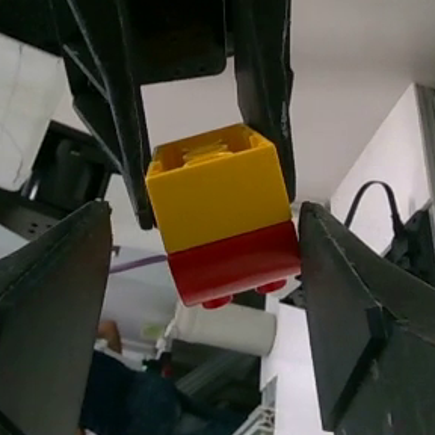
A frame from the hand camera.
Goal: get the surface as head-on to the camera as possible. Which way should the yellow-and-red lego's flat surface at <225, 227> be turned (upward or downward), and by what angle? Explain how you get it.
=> Normal (right, down, forward): x=0.06, y=0.23, z=-0.97
Result: turn it up by 14°
